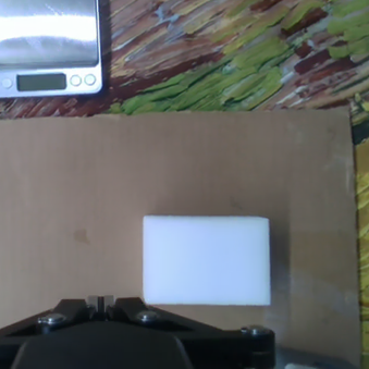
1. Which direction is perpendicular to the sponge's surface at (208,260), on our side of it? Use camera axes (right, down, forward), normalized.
[0.12, -0.04, -0.99]
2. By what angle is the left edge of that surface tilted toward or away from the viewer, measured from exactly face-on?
Toward the viewer by 9°.
